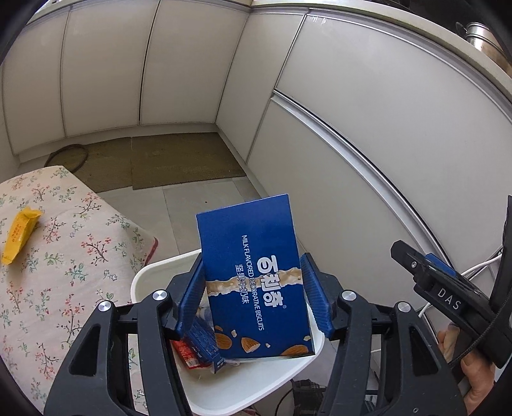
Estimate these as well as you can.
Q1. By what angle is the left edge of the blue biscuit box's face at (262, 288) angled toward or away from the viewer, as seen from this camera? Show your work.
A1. Normal (right, down, forward): [-0.16, -0.39, -0.91]
Result: Away from the viewer by 7 degrees

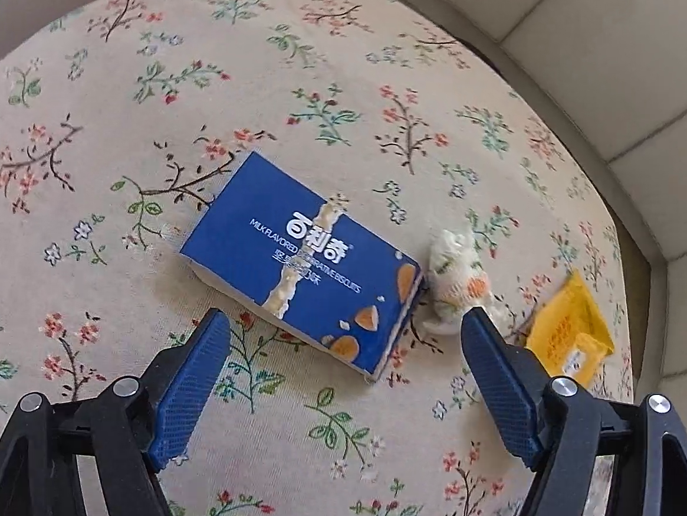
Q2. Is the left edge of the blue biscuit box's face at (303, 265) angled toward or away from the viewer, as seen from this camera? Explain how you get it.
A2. Normal (right, down, forward): [0.33, -0.17, -0.93]
Result: Toward the viewer

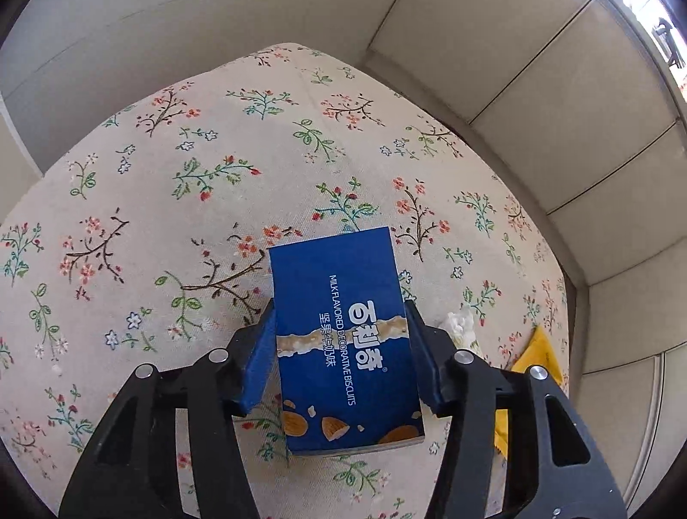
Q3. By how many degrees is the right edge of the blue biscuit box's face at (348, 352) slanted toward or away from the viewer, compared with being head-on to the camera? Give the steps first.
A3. Normal (right, down, forward): [-0.07, -0.40, -0.91]
Result: Toward the viewer by 3 degrees

